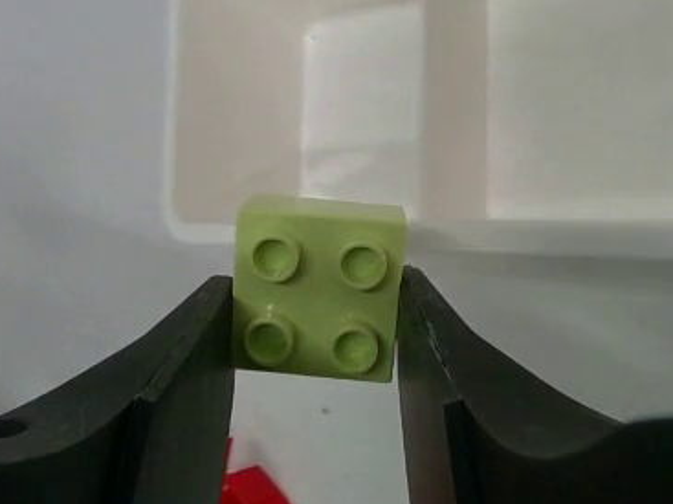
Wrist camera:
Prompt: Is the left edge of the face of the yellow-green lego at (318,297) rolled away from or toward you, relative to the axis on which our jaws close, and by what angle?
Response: Away by 1 degree.

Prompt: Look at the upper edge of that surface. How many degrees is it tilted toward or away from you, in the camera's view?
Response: Toward by 12 degrees.

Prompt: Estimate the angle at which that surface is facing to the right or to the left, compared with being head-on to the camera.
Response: Left by 3 degrees.

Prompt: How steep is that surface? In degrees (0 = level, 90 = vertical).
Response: 39 degrees.

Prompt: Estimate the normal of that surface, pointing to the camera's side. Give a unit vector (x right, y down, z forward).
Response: x=-0.03, y=0.15, z=-0.99

